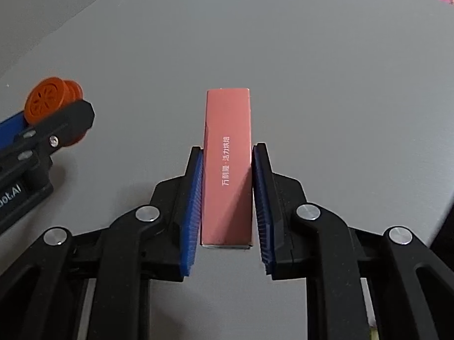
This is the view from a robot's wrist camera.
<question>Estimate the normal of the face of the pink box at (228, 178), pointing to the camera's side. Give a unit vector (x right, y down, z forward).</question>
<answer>x=-0.03, y=-0.29, z=-0.96</answer>
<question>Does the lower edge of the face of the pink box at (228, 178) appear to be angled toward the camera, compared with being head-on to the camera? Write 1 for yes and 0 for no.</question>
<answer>1</answer>
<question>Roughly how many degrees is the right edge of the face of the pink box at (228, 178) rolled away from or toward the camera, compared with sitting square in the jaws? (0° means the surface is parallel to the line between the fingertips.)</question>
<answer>toward by 2 degrees</answer>
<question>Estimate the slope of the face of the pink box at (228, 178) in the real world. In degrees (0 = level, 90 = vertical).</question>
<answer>14 degrees</answer>
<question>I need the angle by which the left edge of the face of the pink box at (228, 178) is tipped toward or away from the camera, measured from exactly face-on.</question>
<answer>away by 2 degrees</answer>
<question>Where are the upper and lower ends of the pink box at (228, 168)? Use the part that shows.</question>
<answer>(229, 88) and (228, 247)</answer>
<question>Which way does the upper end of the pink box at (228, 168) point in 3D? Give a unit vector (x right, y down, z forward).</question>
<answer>x=0.01, y=-0.96, z=0.28</answer>
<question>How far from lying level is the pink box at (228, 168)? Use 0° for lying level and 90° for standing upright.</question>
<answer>7 degrees</answer>
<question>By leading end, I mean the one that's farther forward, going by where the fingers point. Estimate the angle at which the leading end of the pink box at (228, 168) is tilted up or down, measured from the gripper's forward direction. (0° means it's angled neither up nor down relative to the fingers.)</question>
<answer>up by 41 degrees</answer>
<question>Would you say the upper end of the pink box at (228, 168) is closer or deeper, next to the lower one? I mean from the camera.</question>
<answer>deeper</answer>
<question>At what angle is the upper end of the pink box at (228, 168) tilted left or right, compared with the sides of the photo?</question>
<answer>right by 1 degree</answer>
